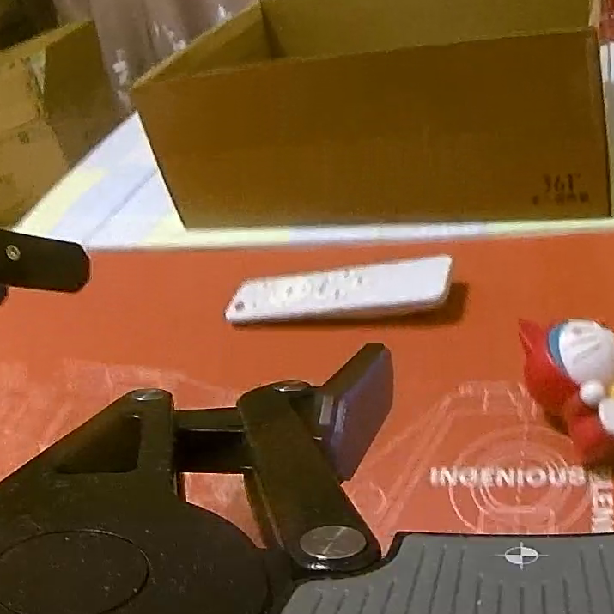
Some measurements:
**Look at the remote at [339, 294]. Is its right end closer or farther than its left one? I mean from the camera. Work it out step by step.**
Ends: right [455, 282]; left [223, 306]
Axis, left to right (right, down, forward): [0.87, -0.09, -0.49]
Result: closer

